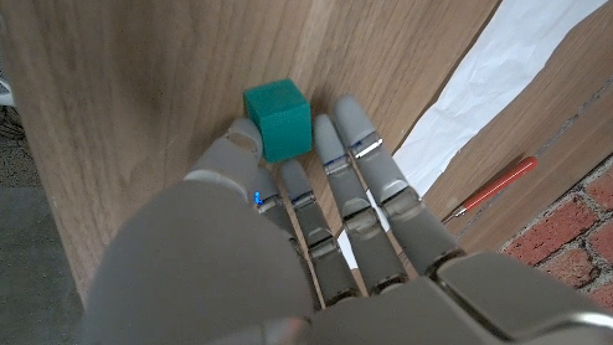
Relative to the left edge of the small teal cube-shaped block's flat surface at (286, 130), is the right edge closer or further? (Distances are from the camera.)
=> Further.
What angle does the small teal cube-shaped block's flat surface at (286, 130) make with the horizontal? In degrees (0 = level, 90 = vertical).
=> 2 degrees.
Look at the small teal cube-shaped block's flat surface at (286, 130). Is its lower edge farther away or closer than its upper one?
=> Farther away.
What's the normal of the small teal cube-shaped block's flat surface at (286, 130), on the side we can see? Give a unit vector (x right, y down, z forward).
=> (0.37, 0.61, -0.70)
